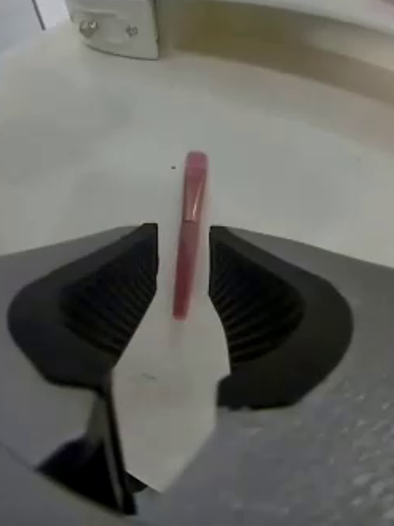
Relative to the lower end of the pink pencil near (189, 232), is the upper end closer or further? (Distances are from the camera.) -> further
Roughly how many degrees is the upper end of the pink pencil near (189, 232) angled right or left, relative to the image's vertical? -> 6 degrees right
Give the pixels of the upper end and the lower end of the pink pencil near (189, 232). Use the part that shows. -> (198, 152) and (179, 319)
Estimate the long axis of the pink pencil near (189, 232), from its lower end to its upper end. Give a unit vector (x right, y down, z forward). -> (0.09, -0.97, 0.22)
